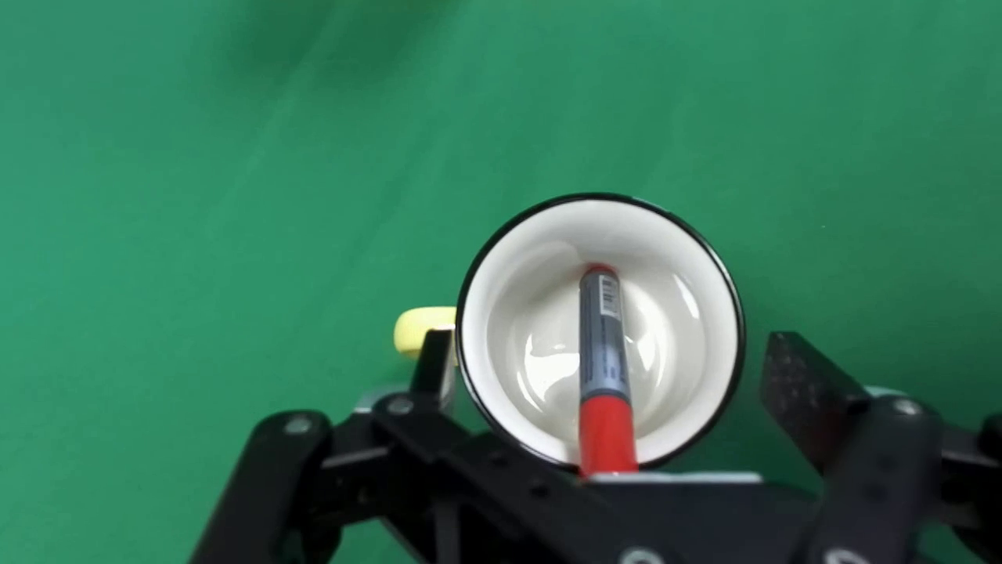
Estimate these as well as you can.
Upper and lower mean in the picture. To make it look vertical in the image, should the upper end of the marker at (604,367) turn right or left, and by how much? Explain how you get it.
Ends: upper (597,265); lower (612,475)
Result: turn it 4° right
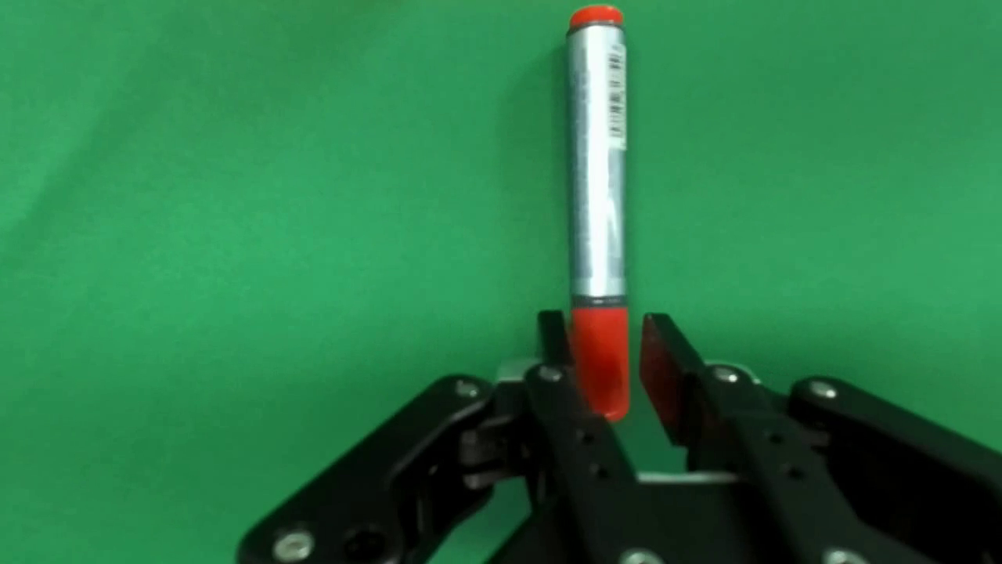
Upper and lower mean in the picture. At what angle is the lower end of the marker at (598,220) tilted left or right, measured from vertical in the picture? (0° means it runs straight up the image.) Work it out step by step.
Ends: lower (601,420); upper (594,5)
Result: 1° right
